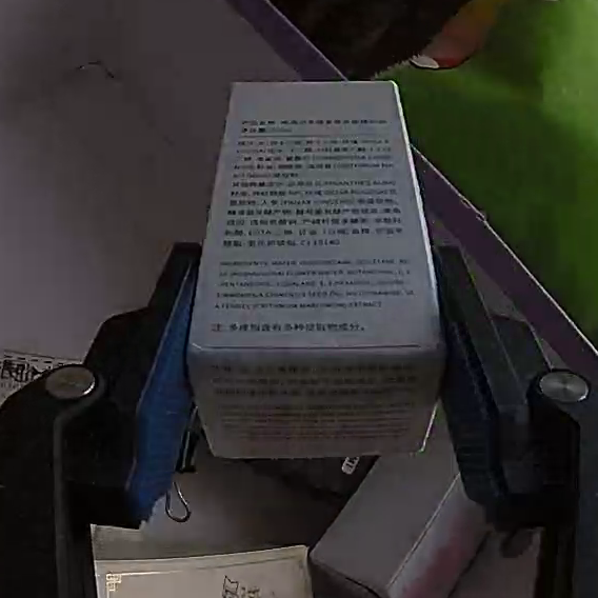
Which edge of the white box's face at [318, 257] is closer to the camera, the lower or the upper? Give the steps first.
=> Normal (right, down, forward): x=0.06, y=-0.62, z=-0.79
Result: Lower.
